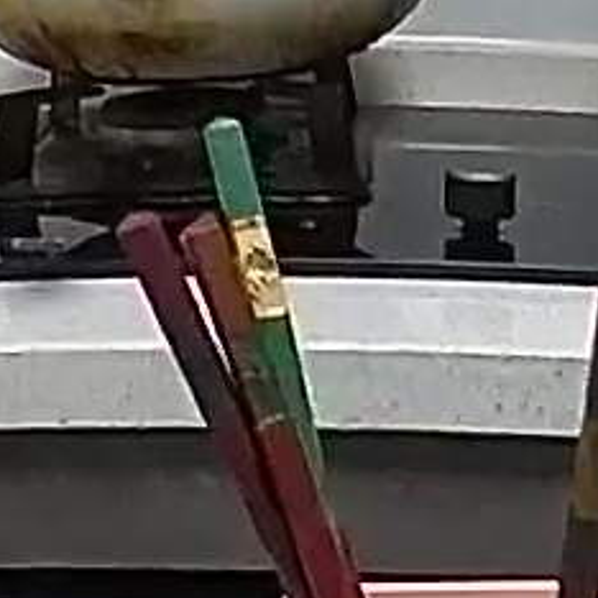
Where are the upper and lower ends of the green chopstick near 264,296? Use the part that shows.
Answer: 221,115 and 305,479
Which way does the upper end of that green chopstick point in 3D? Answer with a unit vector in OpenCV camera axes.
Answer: x=-0.21, y=-0.98, z=0.06
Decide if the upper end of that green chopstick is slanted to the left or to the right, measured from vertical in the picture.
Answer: To the left
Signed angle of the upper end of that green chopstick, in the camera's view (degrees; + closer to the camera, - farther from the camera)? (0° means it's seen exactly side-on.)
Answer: -4
